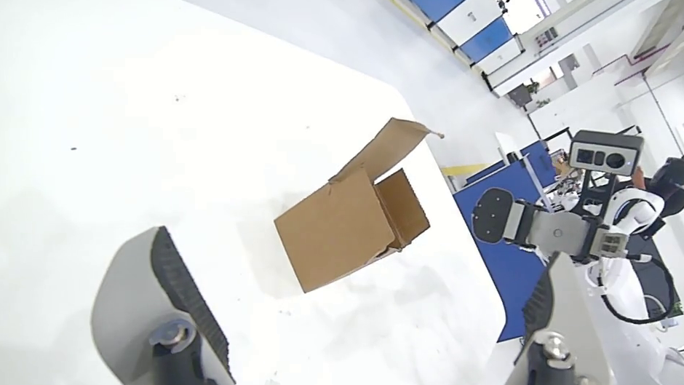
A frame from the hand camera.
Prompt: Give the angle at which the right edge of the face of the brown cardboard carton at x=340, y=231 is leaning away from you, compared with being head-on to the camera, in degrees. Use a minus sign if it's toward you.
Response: -30

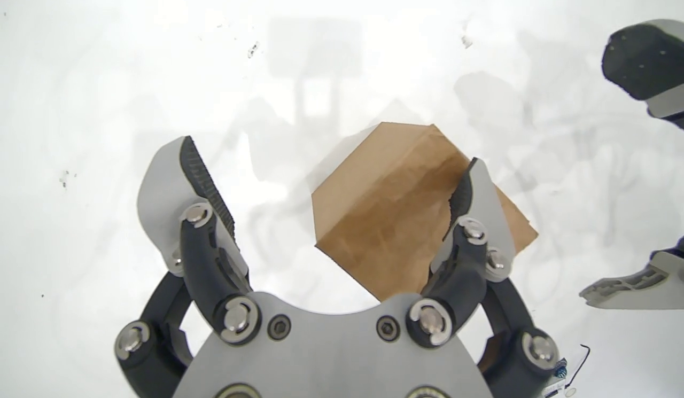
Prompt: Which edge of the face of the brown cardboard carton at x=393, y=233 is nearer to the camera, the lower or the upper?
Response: Upper.

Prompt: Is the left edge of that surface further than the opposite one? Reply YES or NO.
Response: NO

